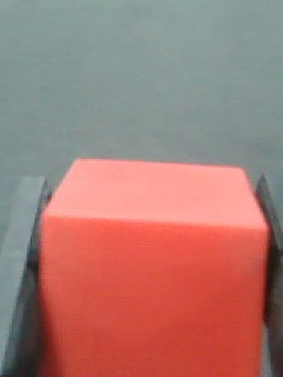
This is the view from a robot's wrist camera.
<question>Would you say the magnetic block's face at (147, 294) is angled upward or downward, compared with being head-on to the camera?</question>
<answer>Down</answer>
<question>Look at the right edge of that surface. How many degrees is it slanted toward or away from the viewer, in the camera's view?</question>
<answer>Away by 3°</answer>
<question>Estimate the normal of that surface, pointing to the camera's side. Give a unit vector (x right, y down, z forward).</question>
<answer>[0.04, 0.37, -0.93]</answer>
